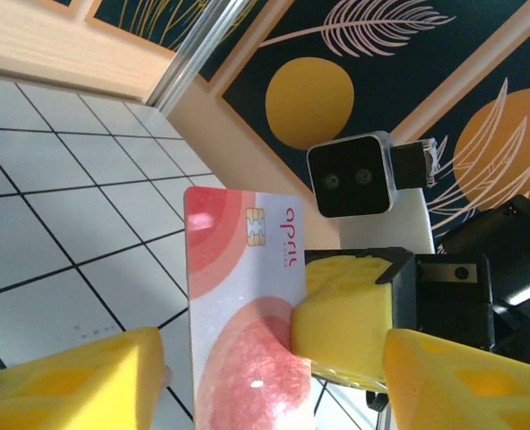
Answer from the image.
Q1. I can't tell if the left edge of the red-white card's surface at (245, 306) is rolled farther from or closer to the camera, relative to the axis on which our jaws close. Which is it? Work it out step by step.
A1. Normal (right, down, forward): x=0.71, y=-0.07, z=-0.70
Line between the fingertips: x=1.00, y=0.00, z=-0.01
Result: Closer.

